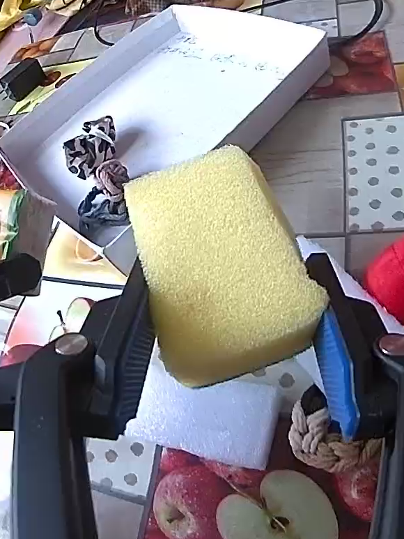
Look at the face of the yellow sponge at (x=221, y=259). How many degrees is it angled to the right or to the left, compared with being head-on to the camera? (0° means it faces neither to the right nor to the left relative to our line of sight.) To the left by 11 deg.
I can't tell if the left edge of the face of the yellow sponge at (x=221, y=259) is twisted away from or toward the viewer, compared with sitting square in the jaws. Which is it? Away from the viewer.
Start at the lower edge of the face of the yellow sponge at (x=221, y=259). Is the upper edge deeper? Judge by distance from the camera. Yep.
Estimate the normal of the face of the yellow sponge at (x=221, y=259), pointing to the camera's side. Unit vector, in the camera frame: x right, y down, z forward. [-0.21, -0.45, -0.87]
